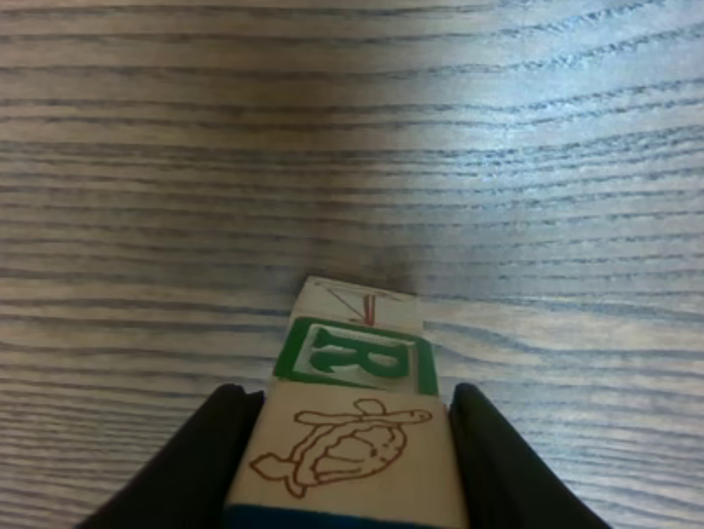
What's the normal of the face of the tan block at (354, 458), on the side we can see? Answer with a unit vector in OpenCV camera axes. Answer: [0.12, -0.92, -0.37]
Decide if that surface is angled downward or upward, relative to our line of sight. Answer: upward
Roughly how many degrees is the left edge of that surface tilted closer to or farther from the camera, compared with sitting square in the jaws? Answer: 6 degrees closer to the camera
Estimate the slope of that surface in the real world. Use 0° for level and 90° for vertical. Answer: 85 degrees
